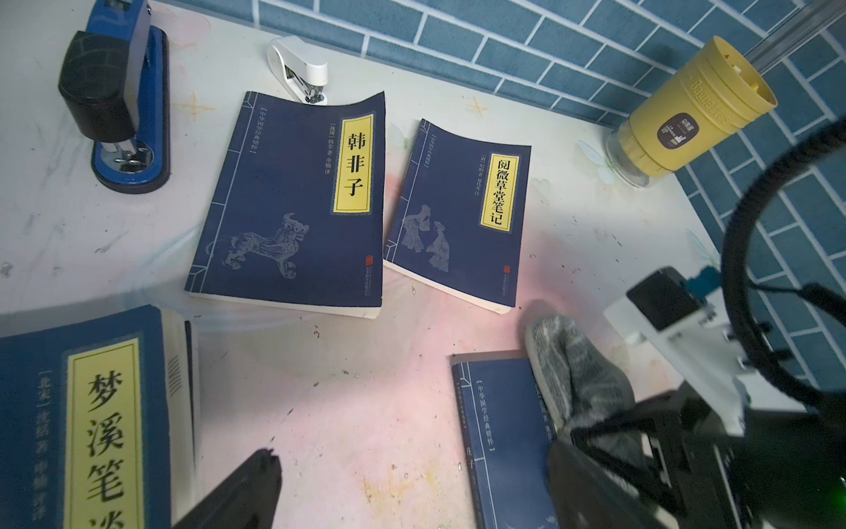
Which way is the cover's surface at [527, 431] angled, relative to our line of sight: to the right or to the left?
To the right
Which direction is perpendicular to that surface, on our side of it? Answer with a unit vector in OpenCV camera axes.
x=0.37, y=-0.41, z=-0.84
